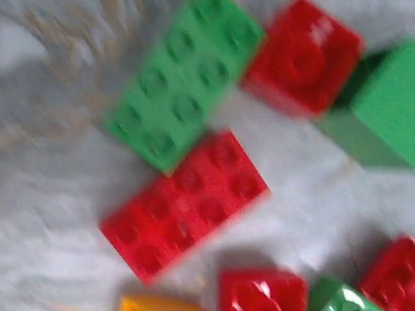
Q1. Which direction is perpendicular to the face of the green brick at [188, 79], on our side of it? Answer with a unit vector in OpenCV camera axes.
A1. (0.29, 0.06, -0.95)

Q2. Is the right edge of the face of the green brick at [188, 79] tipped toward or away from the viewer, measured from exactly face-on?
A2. away from the viewer

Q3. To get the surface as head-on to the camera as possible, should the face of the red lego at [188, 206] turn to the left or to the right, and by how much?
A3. turn it 14° to the left

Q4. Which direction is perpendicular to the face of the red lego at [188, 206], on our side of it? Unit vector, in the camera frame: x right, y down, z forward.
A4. (0.29, 0.03, -0.96)

